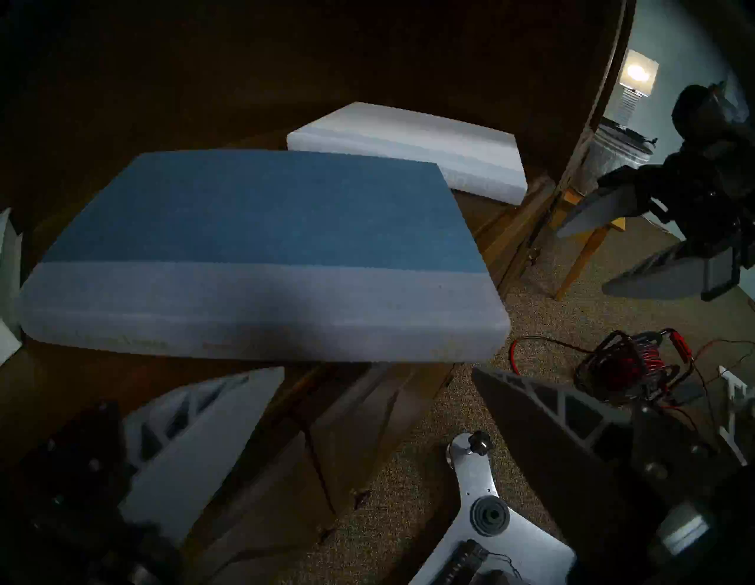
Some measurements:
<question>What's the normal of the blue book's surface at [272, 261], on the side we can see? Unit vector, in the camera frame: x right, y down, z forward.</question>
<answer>[0.11, -0.67, -0.74]</answer>
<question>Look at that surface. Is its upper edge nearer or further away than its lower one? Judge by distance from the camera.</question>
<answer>Further away</answer>
